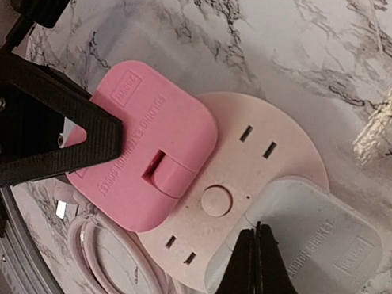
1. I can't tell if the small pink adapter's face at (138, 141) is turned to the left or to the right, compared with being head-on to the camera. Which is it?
left
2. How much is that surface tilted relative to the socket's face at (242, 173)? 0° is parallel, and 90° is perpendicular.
14°
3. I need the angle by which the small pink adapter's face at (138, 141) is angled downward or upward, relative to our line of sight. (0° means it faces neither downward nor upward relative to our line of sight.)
down by 1°
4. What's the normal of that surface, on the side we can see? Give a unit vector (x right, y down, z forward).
x=-0.16, y=0.04, z=-0.99
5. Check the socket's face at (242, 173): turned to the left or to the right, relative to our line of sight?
left
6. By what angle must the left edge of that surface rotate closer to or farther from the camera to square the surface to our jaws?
turn it closer to the camera by 12°
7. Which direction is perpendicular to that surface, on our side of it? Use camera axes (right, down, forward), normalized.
x=-0.39, y=0.00, z=-0.92
